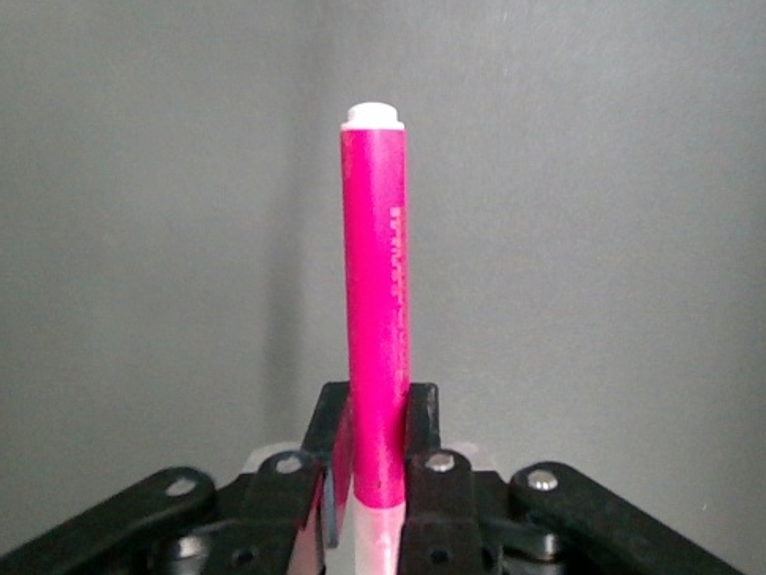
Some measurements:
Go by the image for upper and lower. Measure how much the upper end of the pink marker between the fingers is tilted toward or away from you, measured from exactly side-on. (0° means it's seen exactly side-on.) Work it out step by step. Ends: upper 372,103; lower 380,508
Axis, lower to upper (right, down, forward): [-0.02, -0.97, -0.23]
Result: 16 degrees toward
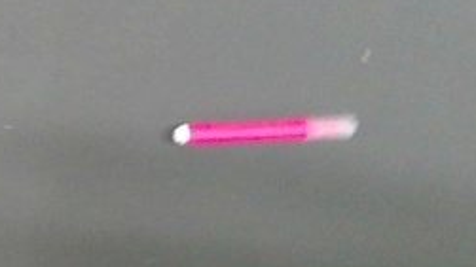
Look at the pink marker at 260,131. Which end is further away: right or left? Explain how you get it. Ends: left 171,135; right 357,126
Axis, right to left (right, down, forward): [-0.95, 0.05, -0.31]
Result: Right
